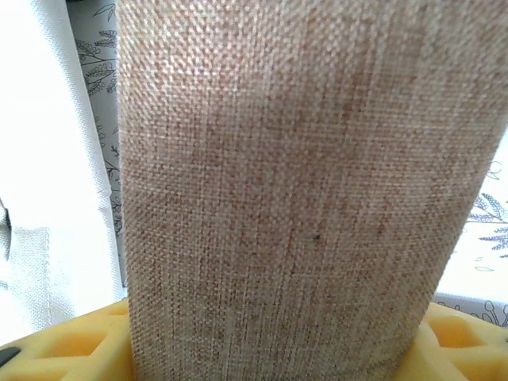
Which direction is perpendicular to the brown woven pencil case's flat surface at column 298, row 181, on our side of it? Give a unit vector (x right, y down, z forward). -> x=-0.04, y=0.28, z=-0.96
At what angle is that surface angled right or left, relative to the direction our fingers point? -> left by 2°
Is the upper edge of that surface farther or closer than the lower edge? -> closer
